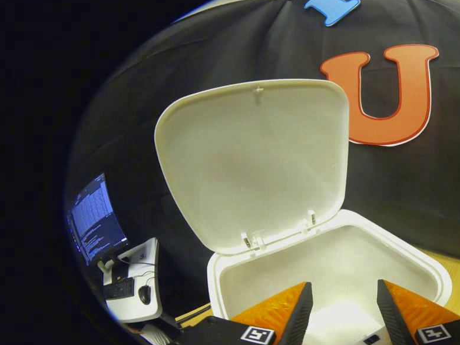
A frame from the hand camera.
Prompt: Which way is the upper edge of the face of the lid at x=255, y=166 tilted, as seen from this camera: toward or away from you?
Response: toward me

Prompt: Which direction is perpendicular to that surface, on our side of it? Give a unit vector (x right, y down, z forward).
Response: (0.02, 0.29, -0.96)

